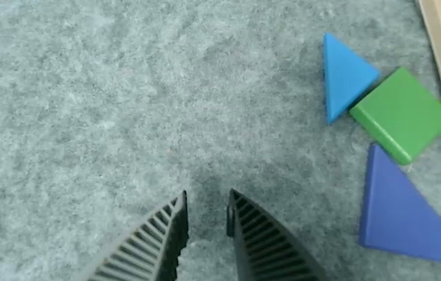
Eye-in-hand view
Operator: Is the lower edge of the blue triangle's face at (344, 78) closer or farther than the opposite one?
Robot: Closer.
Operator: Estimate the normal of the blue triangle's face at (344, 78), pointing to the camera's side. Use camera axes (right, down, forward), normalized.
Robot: [-0.10, -0.30, -0.95]
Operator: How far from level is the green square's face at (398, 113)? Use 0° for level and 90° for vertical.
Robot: 6°.
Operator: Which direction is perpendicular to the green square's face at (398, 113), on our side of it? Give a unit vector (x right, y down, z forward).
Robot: [0.01, -0.34, -0.94]
